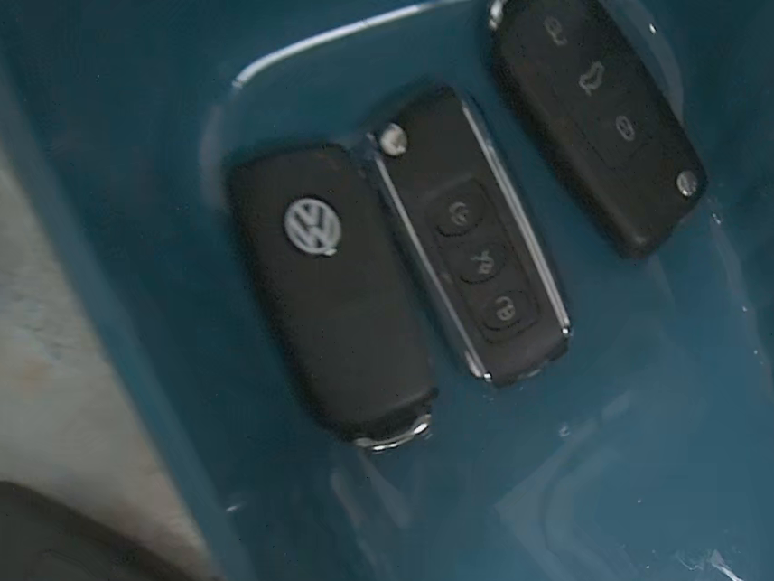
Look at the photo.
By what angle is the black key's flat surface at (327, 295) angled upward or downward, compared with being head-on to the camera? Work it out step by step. Normal (right, down, forward): (-0.09, -0.13, -0.99)
Result: 7 degrees up
